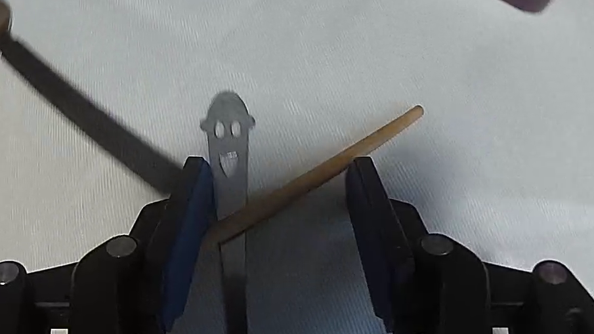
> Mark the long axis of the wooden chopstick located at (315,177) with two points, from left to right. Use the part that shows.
(204,240) and (422,107)
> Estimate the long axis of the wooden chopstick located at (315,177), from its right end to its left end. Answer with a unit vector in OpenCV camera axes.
[-0.84, 0.50, -0.20]
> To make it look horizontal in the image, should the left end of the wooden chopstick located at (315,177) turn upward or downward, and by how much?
turn it 31° up
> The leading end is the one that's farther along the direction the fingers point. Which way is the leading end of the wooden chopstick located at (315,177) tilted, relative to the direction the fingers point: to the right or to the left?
right
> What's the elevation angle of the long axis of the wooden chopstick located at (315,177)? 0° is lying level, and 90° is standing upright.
1°
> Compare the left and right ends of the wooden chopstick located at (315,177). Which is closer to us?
left
